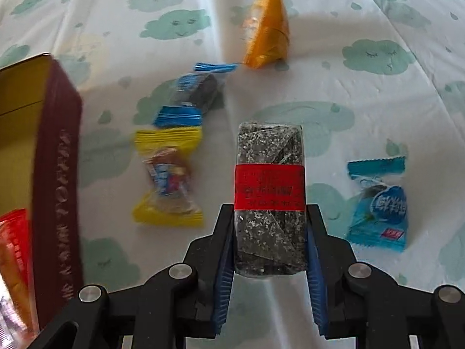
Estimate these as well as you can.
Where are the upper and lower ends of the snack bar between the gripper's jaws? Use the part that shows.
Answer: (273, 122) and (269, 276)
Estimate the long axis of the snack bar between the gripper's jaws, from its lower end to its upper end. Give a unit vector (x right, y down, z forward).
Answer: [0.07, -0.93, 0.35]
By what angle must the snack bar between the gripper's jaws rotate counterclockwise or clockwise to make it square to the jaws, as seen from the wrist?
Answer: Turn it 2 deg CCW
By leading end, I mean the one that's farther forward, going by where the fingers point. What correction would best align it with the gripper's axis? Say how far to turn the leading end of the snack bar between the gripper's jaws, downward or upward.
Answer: Turn it 47 deg down
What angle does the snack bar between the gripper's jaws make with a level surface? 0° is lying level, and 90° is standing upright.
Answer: 2 deg
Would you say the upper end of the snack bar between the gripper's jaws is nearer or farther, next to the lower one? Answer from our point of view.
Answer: Farther
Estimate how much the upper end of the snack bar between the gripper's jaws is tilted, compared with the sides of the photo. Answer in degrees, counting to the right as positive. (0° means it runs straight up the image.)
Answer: 1
